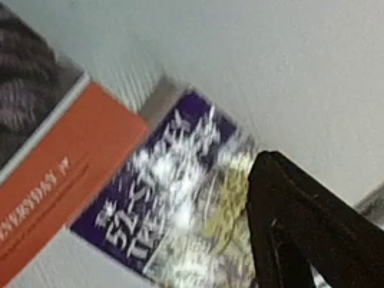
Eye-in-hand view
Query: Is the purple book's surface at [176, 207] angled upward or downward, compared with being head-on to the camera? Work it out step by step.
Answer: Normal (right, down, forward): (0.37, 0.18, -0.91)
Result: Down
